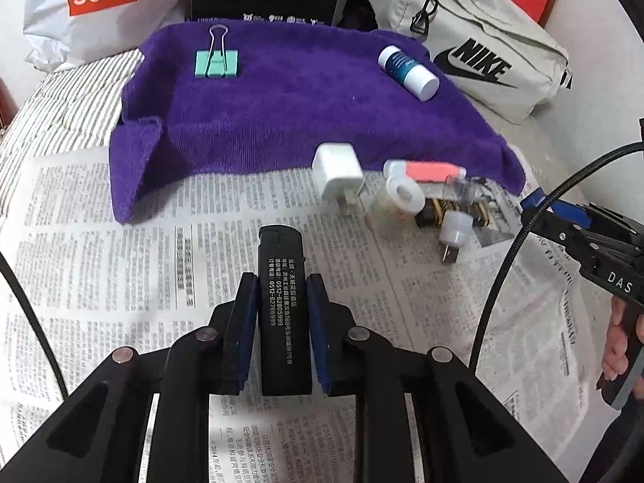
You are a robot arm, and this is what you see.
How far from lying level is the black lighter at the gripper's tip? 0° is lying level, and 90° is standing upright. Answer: 3 deg
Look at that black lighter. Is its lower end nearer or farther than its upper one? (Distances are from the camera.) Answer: Nearer
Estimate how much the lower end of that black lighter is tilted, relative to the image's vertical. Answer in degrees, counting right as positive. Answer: 3
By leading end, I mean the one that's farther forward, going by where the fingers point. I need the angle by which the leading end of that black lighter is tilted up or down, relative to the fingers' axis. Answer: 38 deg up
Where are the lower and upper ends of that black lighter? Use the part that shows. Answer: (287,396) and (279,224)
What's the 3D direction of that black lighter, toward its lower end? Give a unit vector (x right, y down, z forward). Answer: [0.12, 0.86, -0.49]
